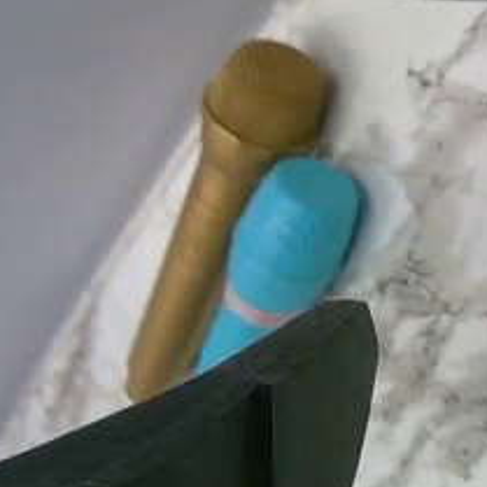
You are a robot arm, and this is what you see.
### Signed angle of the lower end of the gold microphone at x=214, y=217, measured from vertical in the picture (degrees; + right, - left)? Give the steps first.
Ends: lower x=139, y=401; upper x=285, y=44
Result: -22

